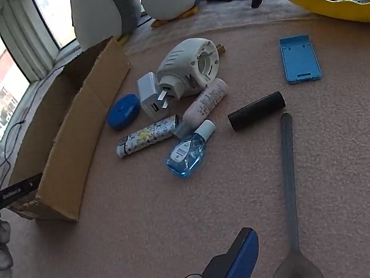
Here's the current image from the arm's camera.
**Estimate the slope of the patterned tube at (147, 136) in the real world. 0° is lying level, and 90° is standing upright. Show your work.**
Ends: left (115, 152); right (180, 121)
Axis, right to left (right, down, forward): [-0.88, 0.33, 0.33]
Up: [-0.46, -0.56, -0.69]
Result: 1 deg.

